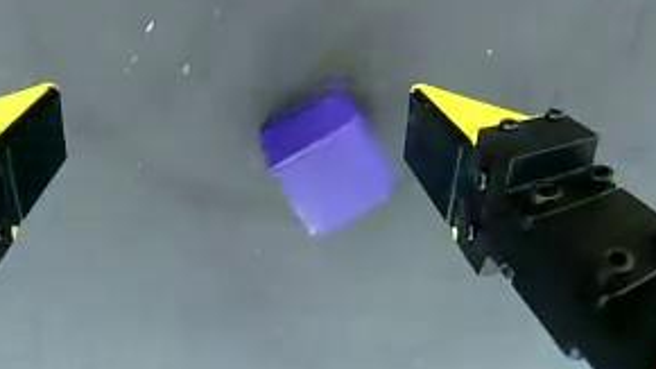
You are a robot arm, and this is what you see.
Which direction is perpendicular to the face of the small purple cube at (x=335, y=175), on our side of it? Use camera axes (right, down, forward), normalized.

(0.23, 0.49, -0.84)

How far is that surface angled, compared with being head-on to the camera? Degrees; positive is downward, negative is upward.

29

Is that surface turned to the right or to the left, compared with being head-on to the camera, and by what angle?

16 degrees to the right

